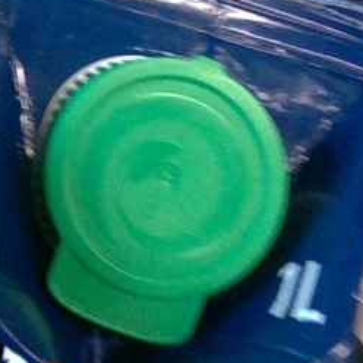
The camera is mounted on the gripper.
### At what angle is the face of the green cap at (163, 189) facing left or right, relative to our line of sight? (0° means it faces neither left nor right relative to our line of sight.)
9 degrees right.

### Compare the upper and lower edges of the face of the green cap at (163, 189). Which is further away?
The lower edge.

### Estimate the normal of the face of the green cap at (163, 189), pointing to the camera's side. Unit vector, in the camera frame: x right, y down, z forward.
x=0.18, y=0.19, z=-0.97

